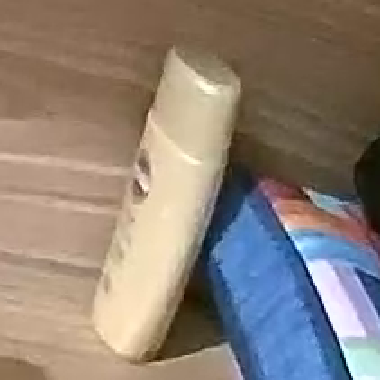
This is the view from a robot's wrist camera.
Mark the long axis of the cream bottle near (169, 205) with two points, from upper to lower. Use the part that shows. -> (210, 54) and (118, 353)
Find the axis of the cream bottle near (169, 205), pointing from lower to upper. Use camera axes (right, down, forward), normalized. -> x=0.32, y=-0.86, z=-0.39
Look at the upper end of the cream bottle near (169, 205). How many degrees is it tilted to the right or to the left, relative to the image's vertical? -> 17 deg to the right
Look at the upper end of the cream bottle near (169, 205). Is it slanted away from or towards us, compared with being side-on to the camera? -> Towards us
